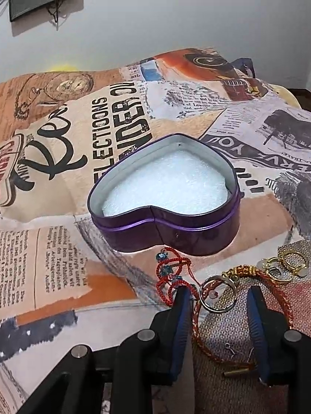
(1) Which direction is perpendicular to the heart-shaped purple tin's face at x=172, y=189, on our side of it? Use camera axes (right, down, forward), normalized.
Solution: x=-0.29, y=-0.67, z=-0.68
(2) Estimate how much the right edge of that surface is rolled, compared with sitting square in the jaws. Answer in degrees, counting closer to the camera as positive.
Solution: 5
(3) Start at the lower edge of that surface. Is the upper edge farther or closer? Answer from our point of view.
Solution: farther
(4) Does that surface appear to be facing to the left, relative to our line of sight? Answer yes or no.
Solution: yes
